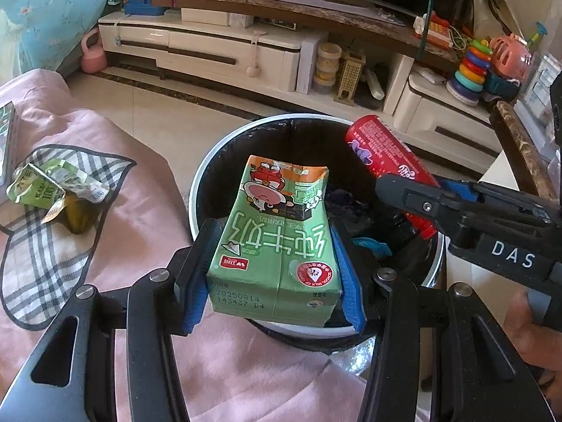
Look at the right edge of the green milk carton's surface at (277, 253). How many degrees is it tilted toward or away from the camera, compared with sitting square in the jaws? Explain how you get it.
Normal (right, down, forward): [0.15, -0.75, -0.64]
Line between the fingertips: [1.00, 0.00, 0.05]
Result: Away by 7°
